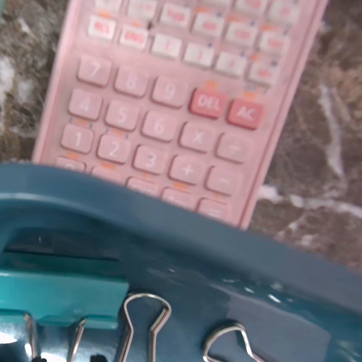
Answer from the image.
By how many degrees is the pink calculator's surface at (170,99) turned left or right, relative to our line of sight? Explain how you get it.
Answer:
Normal (right, down, forward): x=0.36, y=-0.01, z=-0.93
Result: 19 deg right.
